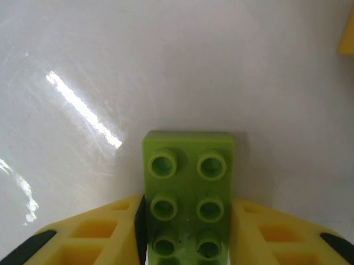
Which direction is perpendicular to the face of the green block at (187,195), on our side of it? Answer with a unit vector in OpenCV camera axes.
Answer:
x=-0.07, y=0.24, z=-0.97
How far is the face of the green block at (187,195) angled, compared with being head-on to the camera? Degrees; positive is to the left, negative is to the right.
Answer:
1
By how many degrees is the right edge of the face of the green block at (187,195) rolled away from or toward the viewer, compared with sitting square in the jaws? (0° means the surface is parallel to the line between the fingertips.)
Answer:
Toward the viewer by 2 degrees.
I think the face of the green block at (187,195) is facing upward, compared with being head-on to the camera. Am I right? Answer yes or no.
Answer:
No.
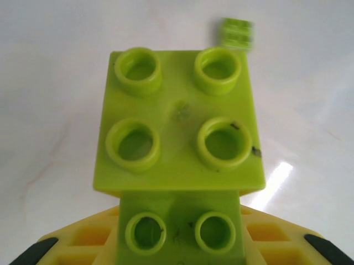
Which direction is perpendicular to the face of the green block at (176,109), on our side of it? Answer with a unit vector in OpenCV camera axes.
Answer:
x=0.00, y=-0.29, z=-0.96
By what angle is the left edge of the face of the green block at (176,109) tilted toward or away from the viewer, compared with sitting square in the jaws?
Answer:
Toward the viewer by 1 degree.
